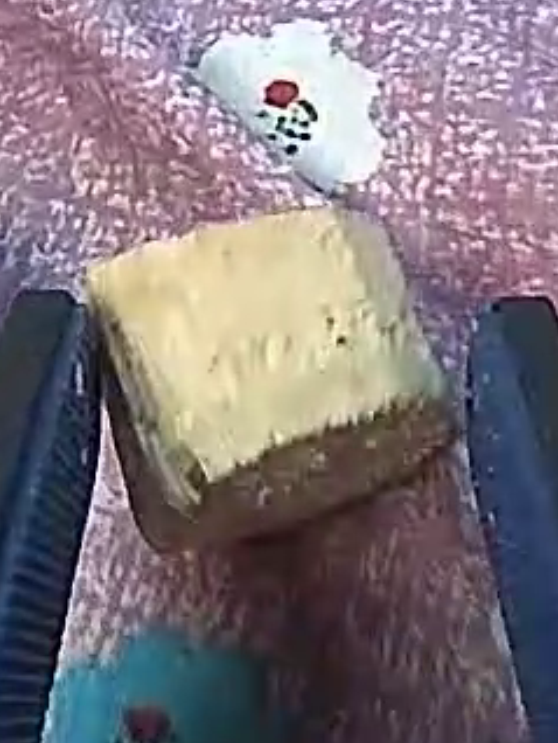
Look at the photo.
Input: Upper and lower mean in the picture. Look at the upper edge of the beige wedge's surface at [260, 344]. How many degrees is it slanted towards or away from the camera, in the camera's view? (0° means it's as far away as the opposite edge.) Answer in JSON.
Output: {"direction": "away", "degrees": 19}
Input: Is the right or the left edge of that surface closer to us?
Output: Right
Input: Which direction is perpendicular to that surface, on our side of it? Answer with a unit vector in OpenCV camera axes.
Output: x=-0.17, y=-0.29, z=-0.94
